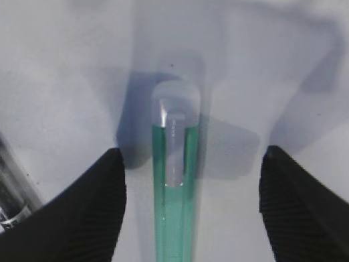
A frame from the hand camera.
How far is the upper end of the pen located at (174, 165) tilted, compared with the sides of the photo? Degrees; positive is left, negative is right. -1
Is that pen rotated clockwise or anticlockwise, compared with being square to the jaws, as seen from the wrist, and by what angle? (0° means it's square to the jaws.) Clockwise by 2°.
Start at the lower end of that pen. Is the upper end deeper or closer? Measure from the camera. Closer.
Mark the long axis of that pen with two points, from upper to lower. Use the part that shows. (176, 80) and (172, 261)
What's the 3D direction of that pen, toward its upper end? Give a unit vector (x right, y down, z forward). [0.01, -0.78, -0.63]
